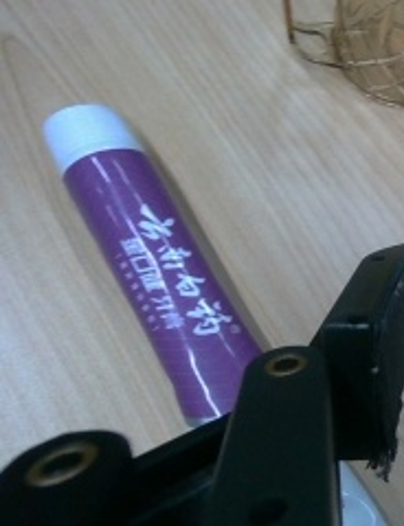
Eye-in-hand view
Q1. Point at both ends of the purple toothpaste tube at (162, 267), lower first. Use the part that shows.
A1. (241, 404) and (69, 107)

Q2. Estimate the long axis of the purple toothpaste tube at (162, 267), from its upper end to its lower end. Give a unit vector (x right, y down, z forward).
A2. x=0.43, y=0.82, z=-0.38

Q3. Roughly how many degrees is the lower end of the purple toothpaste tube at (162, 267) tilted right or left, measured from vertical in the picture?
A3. 30 degrees right

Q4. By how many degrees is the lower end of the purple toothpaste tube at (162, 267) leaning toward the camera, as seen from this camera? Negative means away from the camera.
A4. 25

